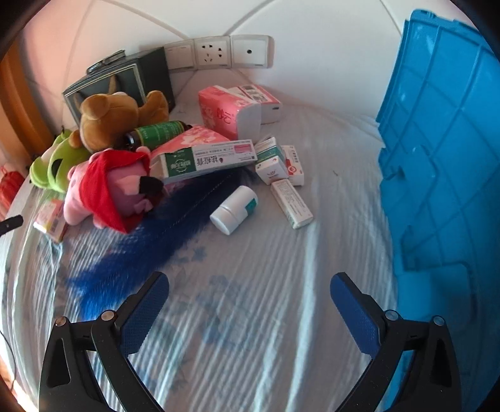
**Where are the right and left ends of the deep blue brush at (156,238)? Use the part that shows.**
(242,165) and (79,316)

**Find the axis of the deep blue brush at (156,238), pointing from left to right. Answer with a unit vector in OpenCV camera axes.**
x=0.65, y=-0.62, z=0.44

